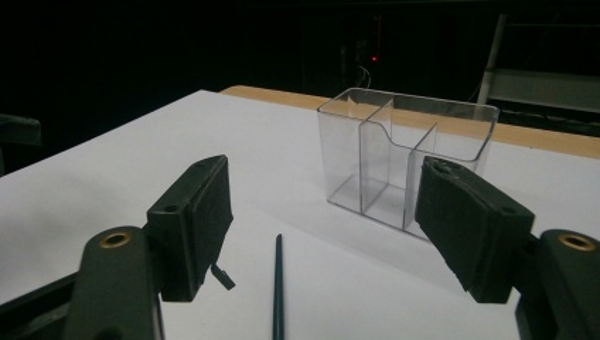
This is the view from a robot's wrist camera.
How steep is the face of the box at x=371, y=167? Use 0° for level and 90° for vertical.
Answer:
89°
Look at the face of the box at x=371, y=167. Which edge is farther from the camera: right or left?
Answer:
the left edge
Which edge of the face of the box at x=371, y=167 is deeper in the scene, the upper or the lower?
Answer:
the lower edge
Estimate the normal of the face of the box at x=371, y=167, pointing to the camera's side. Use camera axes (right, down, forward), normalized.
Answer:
[-0.64, 0.51, -0.58]
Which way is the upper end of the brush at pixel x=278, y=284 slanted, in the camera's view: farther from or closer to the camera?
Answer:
farther from the camera
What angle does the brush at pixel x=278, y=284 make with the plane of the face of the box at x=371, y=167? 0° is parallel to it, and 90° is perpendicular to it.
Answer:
46°
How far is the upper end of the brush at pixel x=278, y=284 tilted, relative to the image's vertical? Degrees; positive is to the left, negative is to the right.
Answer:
0
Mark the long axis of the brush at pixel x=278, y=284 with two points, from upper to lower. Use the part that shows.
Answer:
x=278, y=234 and x=278, y=339
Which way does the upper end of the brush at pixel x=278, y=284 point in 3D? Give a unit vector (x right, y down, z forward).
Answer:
[-0.05, -0.56, 0.83]
